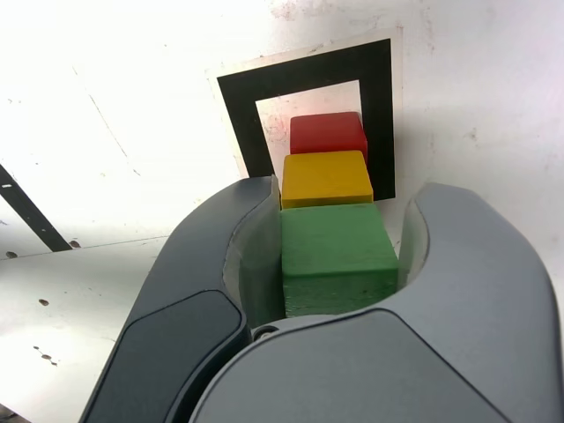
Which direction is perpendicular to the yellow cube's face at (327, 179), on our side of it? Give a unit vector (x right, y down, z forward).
(-0.09, -0.79, -0.60)
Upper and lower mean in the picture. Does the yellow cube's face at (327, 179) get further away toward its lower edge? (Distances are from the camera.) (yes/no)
no
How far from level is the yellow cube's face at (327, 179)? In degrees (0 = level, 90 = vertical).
89°
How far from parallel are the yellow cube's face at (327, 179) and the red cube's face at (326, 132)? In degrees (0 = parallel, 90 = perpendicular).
2°
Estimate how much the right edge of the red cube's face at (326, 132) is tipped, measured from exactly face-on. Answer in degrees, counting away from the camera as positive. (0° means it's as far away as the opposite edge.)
-4
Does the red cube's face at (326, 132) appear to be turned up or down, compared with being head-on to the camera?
up
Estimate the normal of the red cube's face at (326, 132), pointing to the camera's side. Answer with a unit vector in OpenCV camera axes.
(-0.10, -0.77, -0.63)
